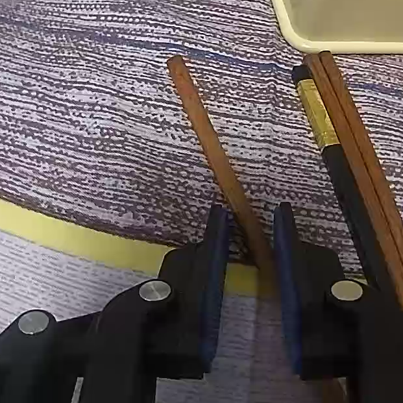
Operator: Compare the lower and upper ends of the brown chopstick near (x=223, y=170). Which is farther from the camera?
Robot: upper
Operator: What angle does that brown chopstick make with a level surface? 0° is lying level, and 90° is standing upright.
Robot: 1°
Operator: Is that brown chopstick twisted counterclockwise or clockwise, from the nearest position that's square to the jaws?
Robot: CCW
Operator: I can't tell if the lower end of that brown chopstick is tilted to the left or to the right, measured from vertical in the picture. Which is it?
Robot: right
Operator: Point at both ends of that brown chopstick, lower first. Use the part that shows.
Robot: (x=277, y=282) and (x=171, y=57)
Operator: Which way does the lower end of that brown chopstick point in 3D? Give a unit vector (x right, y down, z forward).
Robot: x=0.37, y=0.86, z=-0.34
